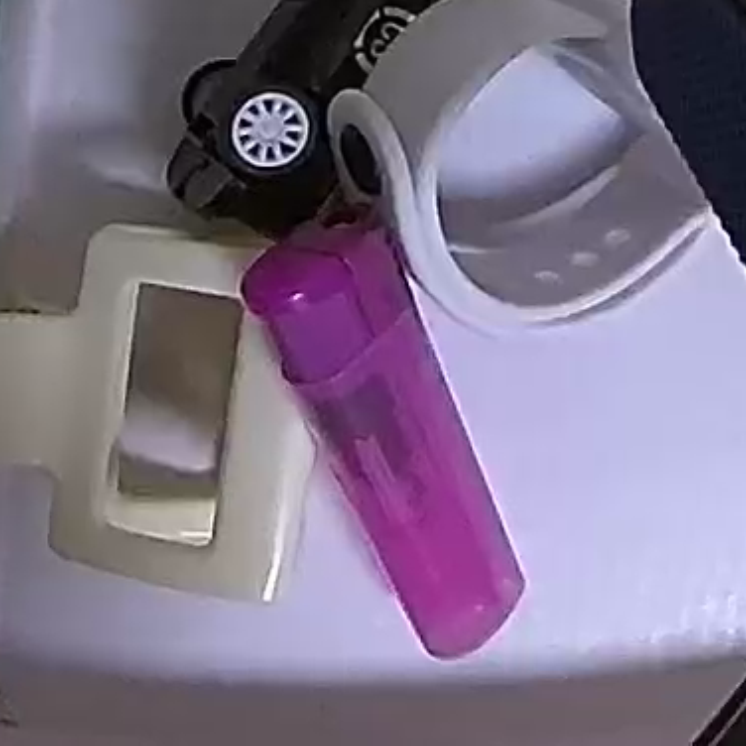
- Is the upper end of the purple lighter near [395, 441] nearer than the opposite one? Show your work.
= Ends: upper [301, 229]; lower [489, 646]
Axis, lower to upper (right, down, forward): x=-0.31, y=-0.73, z=-0.61
Result: Yes.
